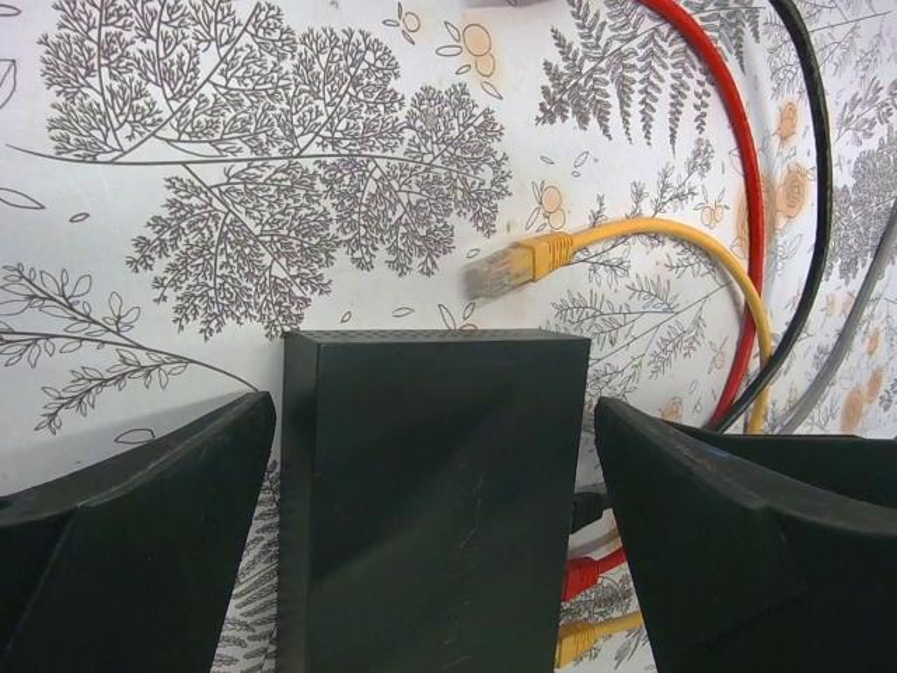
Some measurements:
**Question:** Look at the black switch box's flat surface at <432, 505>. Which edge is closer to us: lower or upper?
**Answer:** Upper.

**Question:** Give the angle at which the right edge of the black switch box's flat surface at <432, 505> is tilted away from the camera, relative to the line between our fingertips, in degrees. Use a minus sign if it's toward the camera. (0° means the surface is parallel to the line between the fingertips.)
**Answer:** 33

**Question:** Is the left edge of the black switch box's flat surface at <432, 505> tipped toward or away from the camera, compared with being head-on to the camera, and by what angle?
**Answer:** Toward by 36°.

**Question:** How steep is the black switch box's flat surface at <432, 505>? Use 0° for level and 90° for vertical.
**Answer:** 1°.

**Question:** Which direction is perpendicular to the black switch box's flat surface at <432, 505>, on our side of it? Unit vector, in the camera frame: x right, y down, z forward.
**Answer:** x=0.56, y=0.14, z=-0.81

